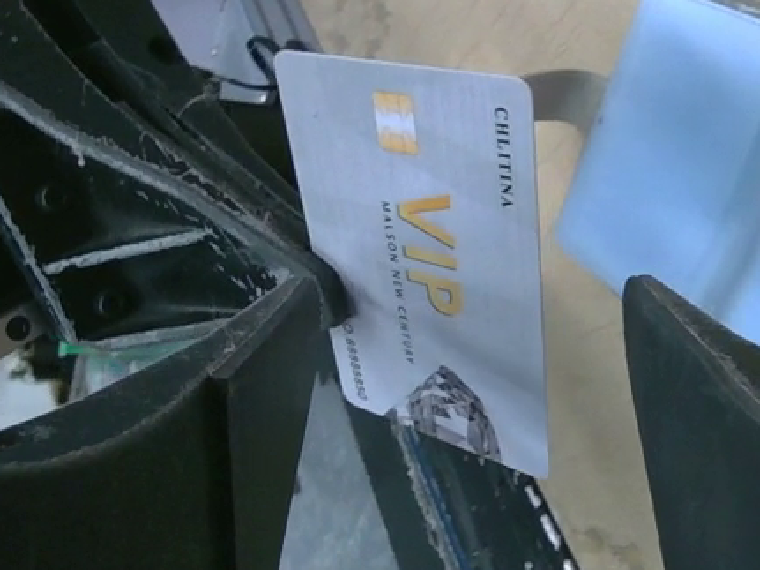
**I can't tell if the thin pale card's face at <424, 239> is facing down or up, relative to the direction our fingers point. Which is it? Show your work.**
Normal (right, down, forward): [-0.57, 0.51, -0.65]
Fingers: [0.07, -0.84, 0.54]
Result: up

